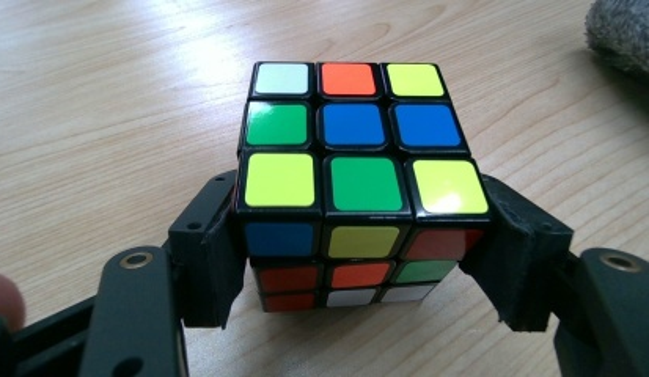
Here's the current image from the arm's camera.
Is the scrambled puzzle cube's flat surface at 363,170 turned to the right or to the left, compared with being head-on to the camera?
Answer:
Right
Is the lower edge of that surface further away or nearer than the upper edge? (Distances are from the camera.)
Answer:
Nearer
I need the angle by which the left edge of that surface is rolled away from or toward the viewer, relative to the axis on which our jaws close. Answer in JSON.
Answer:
{"direction": "toward", "degrees": 3}
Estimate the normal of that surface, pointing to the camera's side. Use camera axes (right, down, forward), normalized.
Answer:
x=0.08, y=-0.56, z=-0.83
